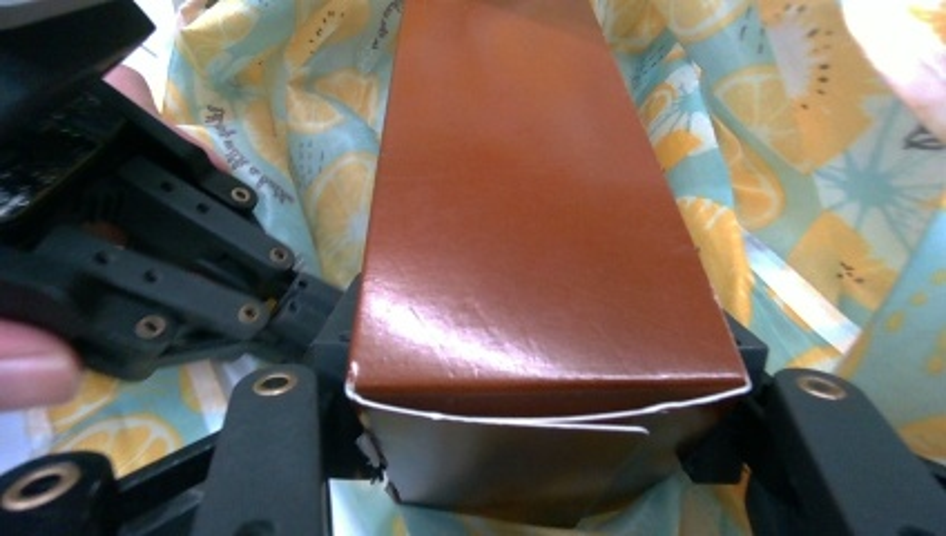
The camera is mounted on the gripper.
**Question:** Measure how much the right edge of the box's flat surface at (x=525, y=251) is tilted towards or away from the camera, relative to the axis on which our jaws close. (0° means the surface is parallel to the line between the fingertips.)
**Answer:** 1 degree away

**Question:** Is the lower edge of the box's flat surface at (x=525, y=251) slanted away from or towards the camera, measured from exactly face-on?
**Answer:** Towards

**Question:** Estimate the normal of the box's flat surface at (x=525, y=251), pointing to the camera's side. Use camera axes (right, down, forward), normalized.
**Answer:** x=0.02, y=-0.62, z=-0.79

